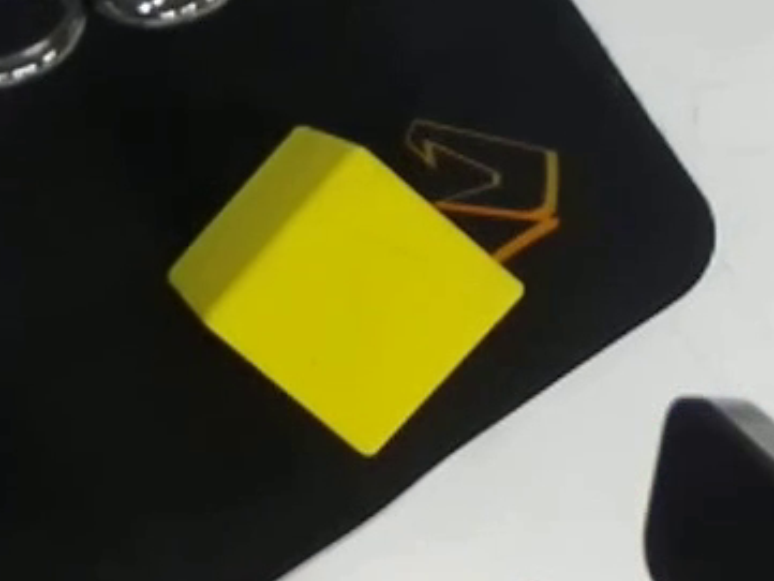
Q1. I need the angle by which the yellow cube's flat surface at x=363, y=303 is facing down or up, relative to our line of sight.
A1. 15 degrees down

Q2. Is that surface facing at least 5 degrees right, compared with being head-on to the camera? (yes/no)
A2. yes

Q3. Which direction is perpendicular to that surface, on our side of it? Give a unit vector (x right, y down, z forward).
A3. [0.29, 0.23, -0.93]

